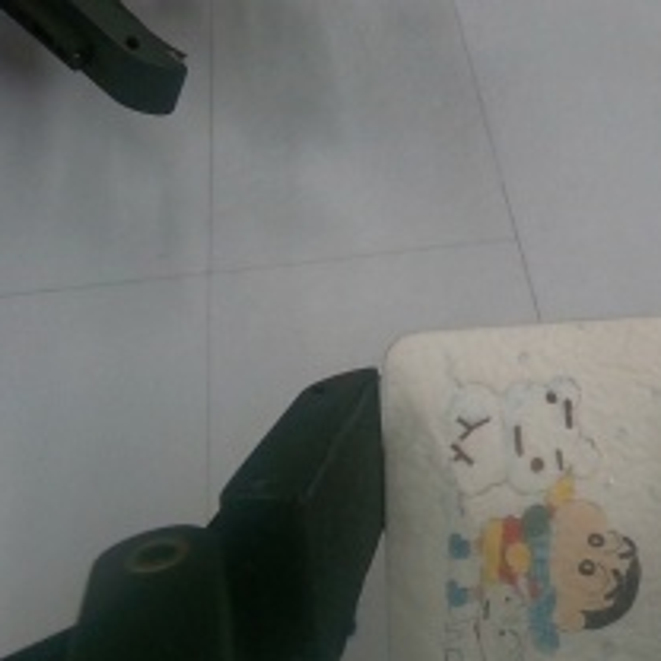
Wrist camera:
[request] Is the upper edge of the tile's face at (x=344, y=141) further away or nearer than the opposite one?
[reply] Further away
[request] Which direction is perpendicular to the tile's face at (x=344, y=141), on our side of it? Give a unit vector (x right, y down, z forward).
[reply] x=-0.15, y=-0.55, z=-0.82
